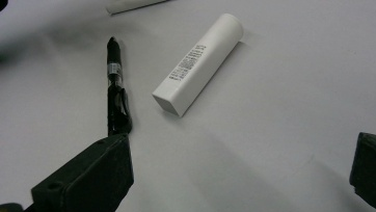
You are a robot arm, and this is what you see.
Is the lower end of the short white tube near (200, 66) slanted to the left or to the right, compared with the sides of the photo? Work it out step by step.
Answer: Ends: lower (164, 109); upper (237, 19)
Result: left
